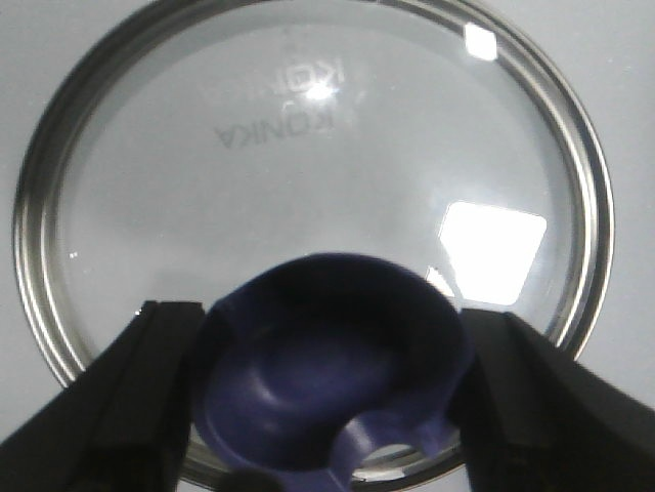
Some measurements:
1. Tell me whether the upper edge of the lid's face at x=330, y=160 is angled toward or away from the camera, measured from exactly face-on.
Toward.
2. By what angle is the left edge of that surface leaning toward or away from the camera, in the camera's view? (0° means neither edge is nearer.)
Toward by 2°.
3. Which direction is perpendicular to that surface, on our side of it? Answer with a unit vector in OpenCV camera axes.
x=0.04, y=0.37, z=-0.93
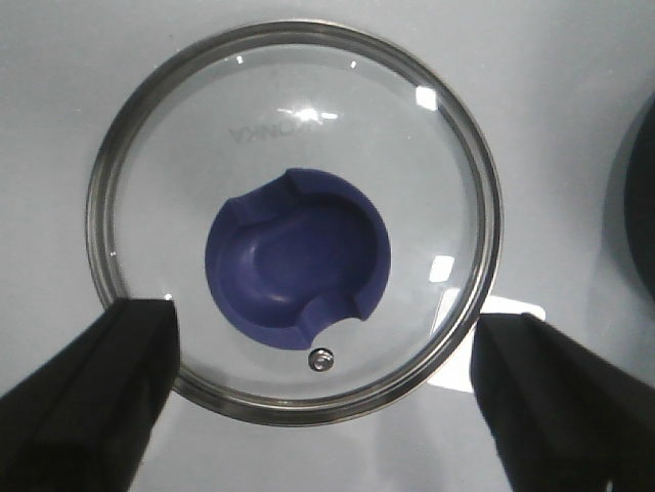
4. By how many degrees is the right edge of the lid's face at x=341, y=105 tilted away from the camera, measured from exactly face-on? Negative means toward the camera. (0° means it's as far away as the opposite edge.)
4
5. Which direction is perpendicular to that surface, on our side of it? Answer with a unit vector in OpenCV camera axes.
x=0.04, y=0.17, z=-0.98
